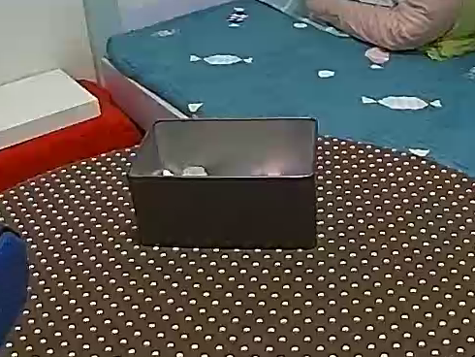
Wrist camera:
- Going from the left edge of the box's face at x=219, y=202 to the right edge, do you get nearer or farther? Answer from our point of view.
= Nearer
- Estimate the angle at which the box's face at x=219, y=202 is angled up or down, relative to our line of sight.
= Down by 36 degrees
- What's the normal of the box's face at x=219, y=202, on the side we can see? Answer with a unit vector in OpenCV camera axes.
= (-0.13, 0.55, -0.83)
